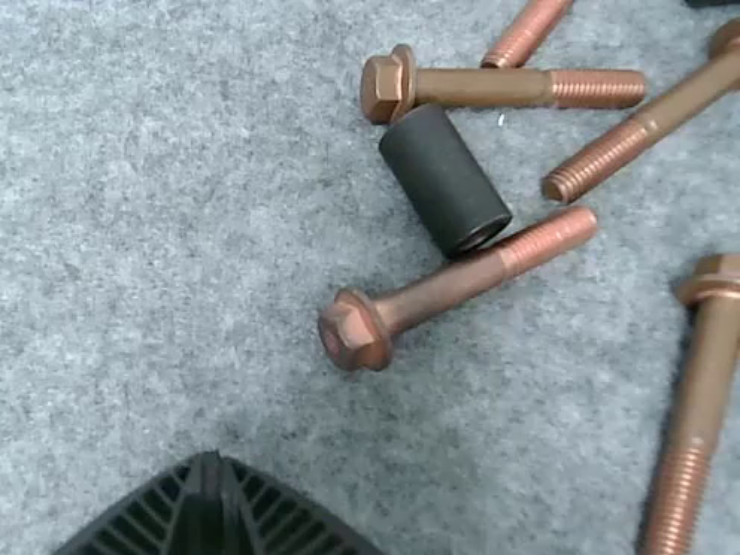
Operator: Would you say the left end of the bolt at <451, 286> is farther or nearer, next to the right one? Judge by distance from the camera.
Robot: nearer
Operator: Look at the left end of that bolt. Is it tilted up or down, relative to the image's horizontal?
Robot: down
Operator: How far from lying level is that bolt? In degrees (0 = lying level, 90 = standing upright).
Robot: 7 degrees
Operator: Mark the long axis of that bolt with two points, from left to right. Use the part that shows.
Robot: <324, 348> and <595, 216>
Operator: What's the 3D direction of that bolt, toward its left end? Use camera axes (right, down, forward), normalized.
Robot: [-0.81, 0.37, -0.44]
